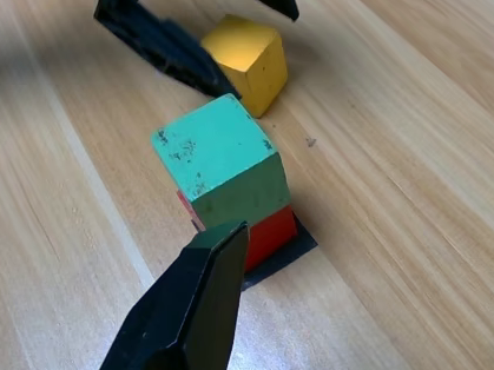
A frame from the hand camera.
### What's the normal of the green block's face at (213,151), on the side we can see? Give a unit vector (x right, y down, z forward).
(-0.18, -0.58, -0.80)

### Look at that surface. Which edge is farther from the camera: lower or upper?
upper

